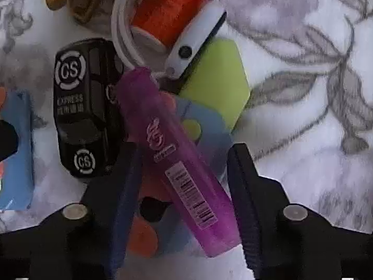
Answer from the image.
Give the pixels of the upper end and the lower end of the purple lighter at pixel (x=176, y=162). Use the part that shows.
(x=124, y=74) and (x=231, y=248)
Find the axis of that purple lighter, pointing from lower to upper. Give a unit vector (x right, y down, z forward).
[-0.52, -0.84, 0.17]
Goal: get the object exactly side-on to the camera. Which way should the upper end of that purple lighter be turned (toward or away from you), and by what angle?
turn it toward me by 8 degrees
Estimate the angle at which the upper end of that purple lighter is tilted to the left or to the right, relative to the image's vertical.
to the left by 32 degrees
